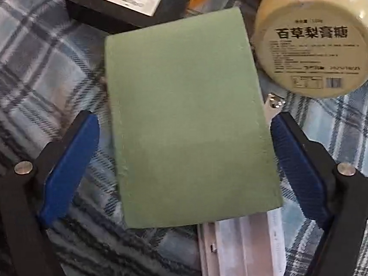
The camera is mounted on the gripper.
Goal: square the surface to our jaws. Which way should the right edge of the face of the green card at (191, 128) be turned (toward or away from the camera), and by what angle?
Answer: turn it 10° away from the camera
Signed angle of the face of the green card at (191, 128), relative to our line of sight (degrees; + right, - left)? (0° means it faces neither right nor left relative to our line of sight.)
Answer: -8
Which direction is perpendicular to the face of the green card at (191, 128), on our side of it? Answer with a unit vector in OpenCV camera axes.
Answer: (-0.17, -0.08, -0.98)
